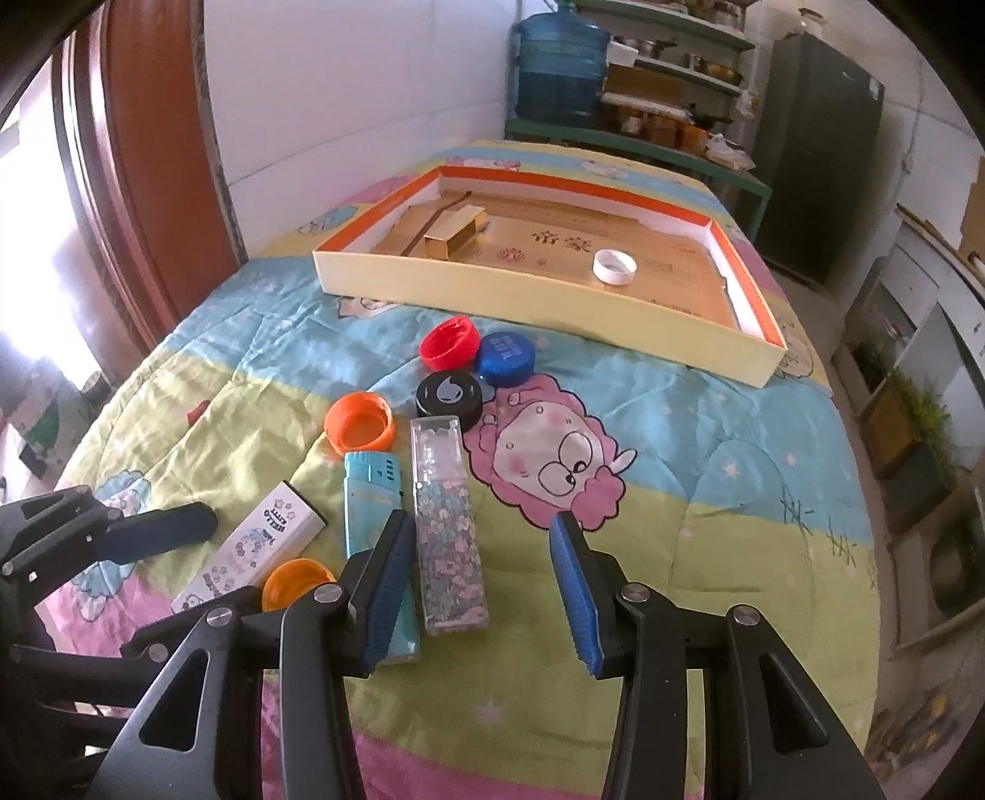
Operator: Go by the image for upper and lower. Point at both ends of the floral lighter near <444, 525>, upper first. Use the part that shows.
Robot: <434, 416> and <457, 632>
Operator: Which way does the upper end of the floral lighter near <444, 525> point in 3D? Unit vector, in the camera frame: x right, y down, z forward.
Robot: [-0.16, -0.74, 0.65]
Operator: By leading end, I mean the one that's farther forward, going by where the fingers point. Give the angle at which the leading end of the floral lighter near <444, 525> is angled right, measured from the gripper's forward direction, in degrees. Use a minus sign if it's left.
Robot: -11
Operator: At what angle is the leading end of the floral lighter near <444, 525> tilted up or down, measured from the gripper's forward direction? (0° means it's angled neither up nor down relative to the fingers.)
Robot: 37° up
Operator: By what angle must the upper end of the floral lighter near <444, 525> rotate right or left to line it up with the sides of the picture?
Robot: Turn it 6° right
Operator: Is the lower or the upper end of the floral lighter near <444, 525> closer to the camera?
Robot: The lower end
